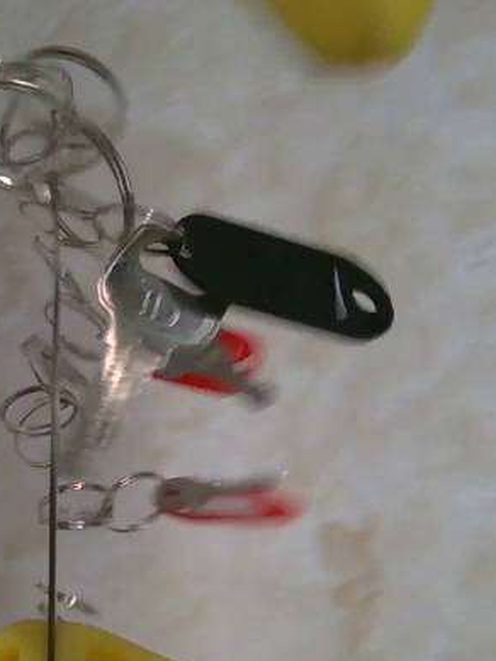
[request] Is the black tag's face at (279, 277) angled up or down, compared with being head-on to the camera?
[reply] Up
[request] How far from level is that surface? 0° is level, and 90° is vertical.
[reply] 38 deg
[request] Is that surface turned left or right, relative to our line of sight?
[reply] Right
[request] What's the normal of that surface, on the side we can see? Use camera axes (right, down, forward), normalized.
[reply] x=0.40, y=-0.31, z=-0.86
